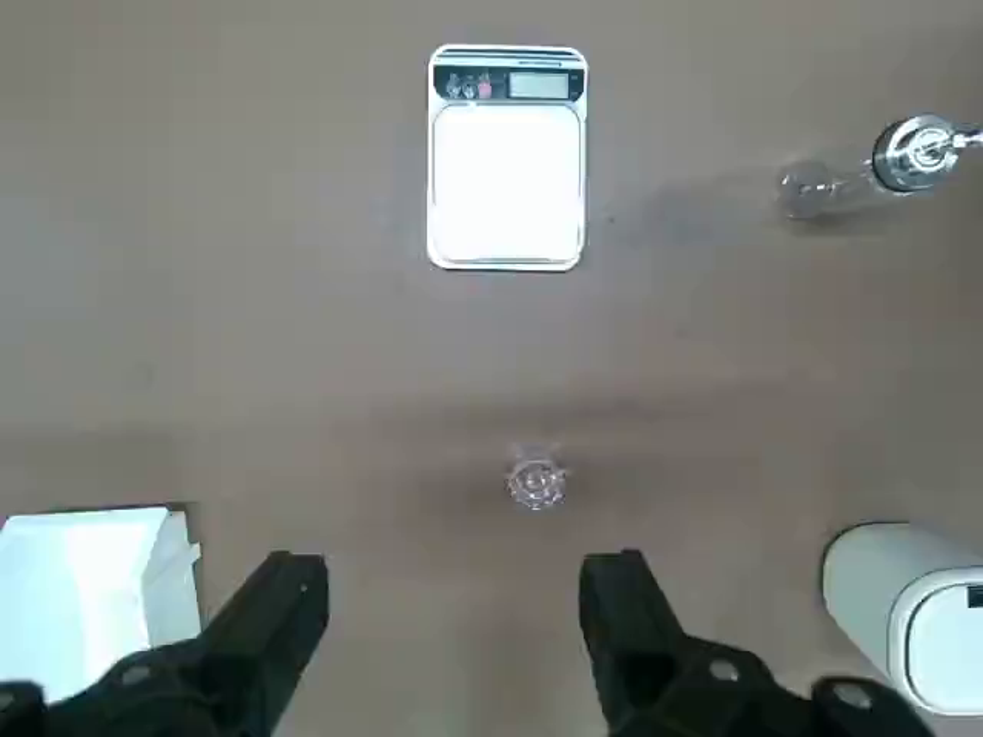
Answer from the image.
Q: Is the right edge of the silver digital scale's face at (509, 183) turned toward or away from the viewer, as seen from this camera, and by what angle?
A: 1 degree toward the viewer.
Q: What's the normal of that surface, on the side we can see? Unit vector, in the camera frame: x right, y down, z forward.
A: [-0.05, 0.14, -0.99]
